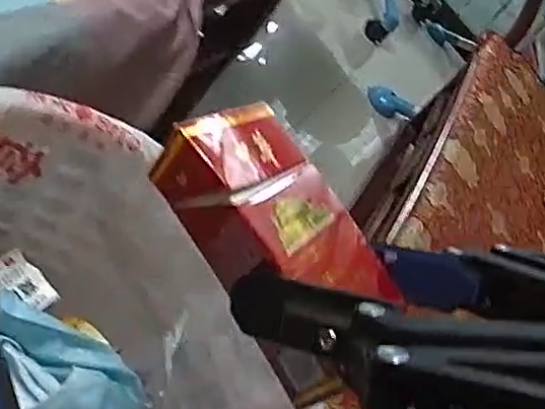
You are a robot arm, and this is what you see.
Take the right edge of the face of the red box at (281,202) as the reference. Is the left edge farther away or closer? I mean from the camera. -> Closer.
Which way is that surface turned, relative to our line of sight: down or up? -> Up.
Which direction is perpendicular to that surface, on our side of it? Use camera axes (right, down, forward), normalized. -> (0.65, -0.50, -0.56)
